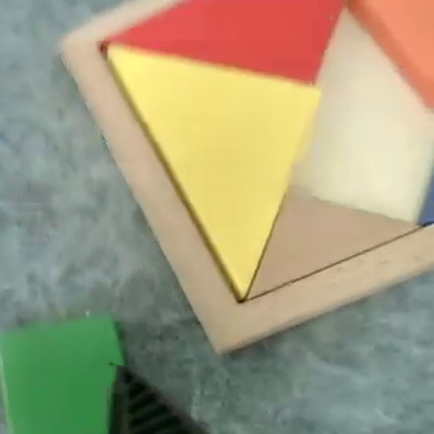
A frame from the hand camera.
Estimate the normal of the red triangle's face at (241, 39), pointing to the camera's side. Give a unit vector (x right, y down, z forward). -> (0.03, -0.44, -0.90)
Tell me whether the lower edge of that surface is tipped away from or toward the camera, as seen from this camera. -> toward
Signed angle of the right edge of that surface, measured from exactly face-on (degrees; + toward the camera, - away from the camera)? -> -2
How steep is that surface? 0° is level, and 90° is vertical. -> 1 deg
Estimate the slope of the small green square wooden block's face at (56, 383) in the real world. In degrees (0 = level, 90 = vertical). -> 3 deg
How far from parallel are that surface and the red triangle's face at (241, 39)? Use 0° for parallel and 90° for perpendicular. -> 3 deg
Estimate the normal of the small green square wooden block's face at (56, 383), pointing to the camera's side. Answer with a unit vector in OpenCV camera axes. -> (0.02, -0.39, -0.92)
